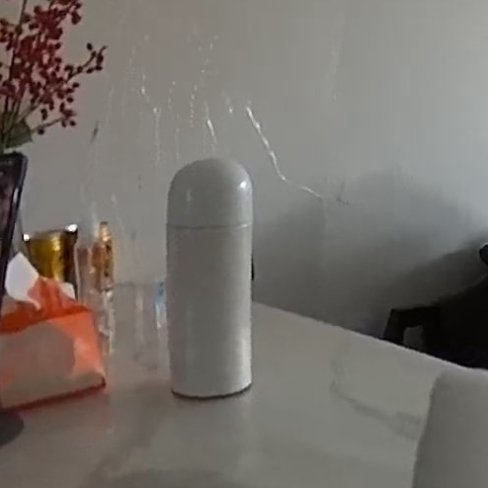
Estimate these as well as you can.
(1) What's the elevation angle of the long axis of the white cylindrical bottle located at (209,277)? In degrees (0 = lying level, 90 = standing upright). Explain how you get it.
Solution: Ends: upper (211,157); lower (211,397)
Axis, lower to upper (right, down, forward): (0.00, -1.00, -0.09)
Up: (-0.02, -0.99, -0.15)
Result: 87°
